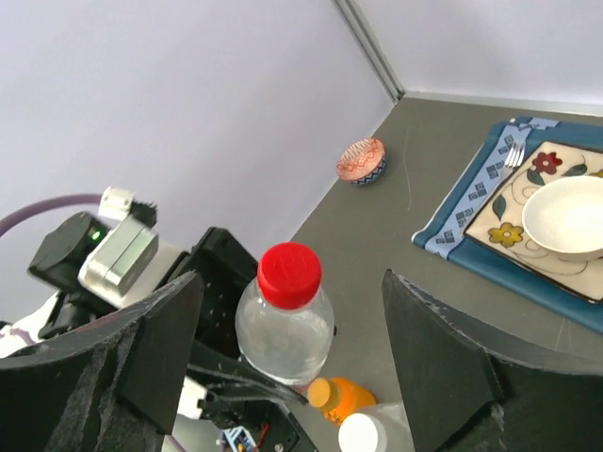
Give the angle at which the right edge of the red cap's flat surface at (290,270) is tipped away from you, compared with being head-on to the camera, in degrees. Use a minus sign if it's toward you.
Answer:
-2
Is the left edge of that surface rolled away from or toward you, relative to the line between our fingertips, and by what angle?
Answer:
2° away
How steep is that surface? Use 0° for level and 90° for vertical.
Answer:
37°
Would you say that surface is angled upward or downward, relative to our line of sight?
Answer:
up
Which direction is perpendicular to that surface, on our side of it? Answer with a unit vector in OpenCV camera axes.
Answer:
x=-0.01, y=-0.52, z=-0.86
